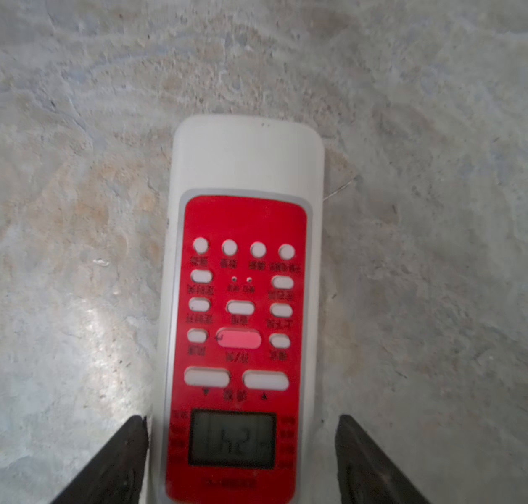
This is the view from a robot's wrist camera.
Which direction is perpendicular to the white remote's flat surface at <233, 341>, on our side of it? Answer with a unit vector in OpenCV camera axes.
x=0.16, y=-0.15, z=-0.98

